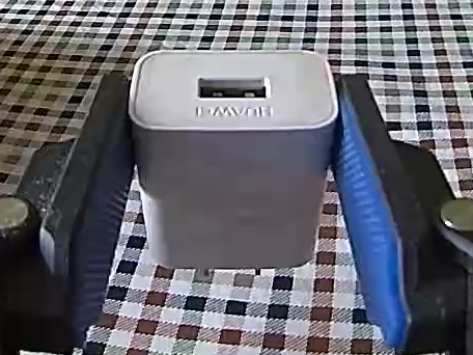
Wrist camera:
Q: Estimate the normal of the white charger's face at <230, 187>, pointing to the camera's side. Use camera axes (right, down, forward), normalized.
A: x=0.02, y=0.75, z=-0.66
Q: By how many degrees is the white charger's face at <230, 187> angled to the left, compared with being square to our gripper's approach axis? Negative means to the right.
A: 0
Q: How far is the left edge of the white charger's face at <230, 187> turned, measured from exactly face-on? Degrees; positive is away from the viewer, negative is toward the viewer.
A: -1
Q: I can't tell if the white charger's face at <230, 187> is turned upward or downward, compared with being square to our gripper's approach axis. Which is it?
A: Down
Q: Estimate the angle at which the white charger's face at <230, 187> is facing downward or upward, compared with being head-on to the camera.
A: 49 deg down
